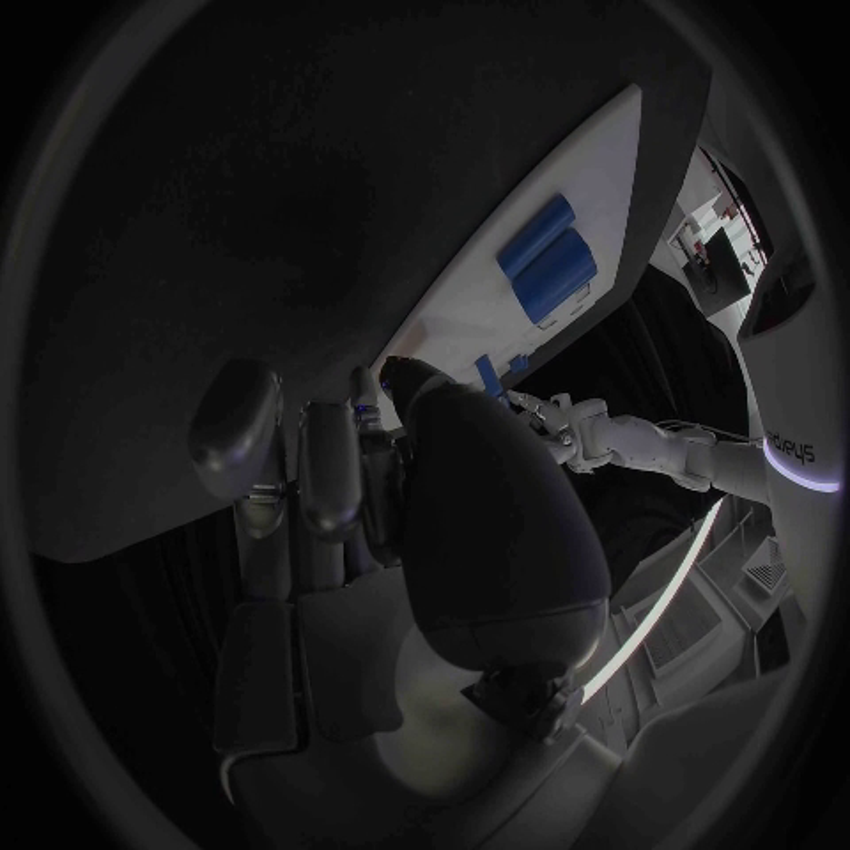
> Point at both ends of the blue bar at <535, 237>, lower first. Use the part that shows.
<503, 270> and <569, 203>
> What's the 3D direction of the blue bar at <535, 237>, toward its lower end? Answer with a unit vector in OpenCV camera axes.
(-0.62, 0.43, 0.65)
